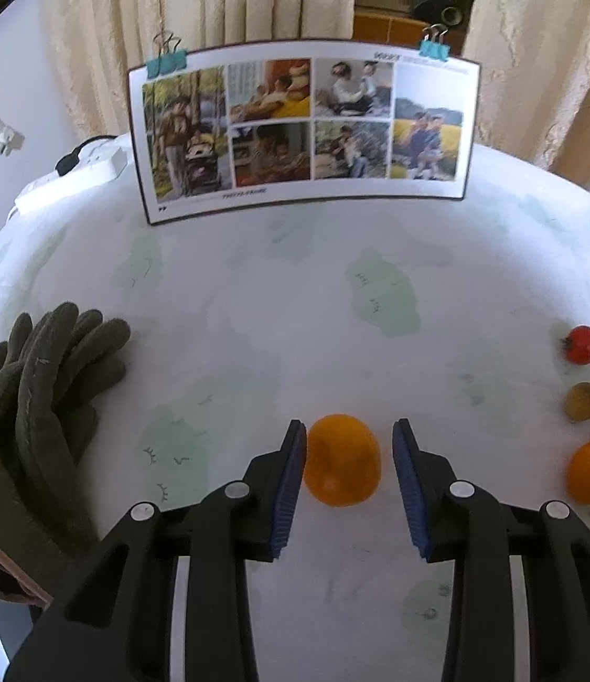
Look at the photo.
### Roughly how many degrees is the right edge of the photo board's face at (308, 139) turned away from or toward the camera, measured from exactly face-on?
7° away from the camera

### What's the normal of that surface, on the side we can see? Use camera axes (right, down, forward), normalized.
x=0.11, y=0.65, z=-0.75

